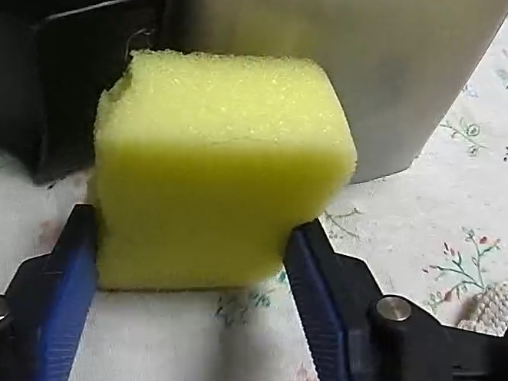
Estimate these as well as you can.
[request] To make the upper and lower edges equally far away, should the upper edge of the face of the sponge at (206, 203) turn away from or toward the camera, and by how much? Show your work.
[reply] Normal (right, down, forward): [0.14, 0.77, -0.62]
Result: Turn it 52 degrees away from the camera
